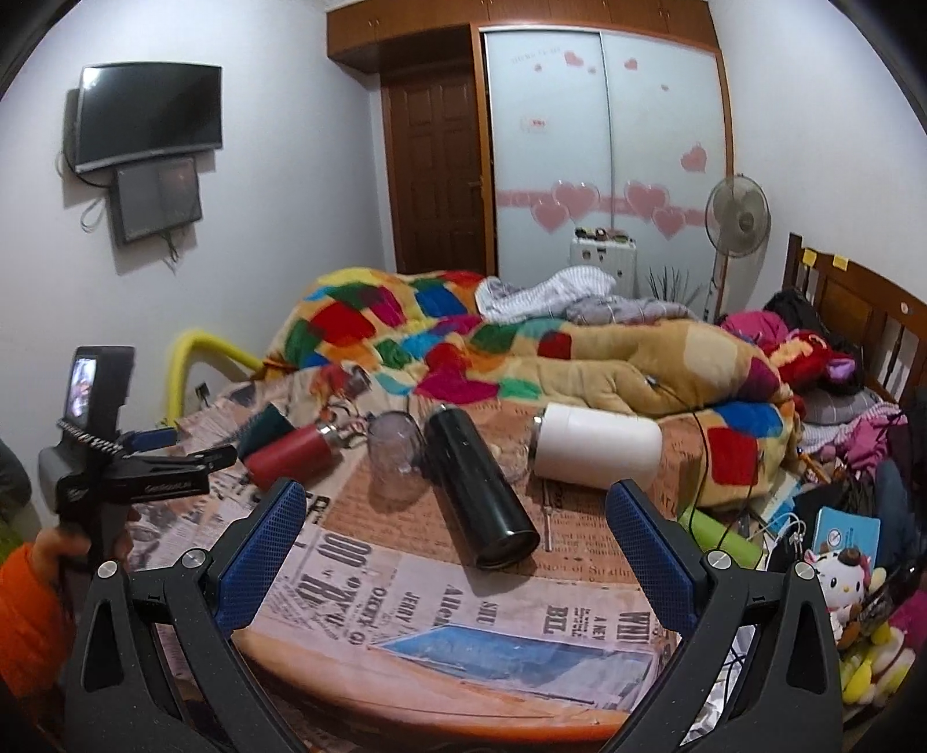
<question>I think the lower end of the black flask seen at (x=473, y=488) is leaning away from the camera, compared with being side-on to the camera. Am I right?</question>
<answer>No.</answer>
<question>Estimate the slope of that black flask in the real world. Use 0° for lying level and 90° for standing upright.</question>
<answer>1 deg.</answer>
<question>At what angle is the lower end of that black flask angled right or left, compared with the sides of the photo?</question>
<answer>29 deg right.</answer>
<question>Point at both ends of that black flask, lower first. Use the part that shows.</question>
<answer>(x=515, y=564) and (x=431, y=411)</answer>
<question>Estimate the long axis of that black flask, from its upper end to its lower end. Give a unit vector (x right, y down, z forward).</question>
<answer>x=0.36, y=0.45, z=-0.82</answer>
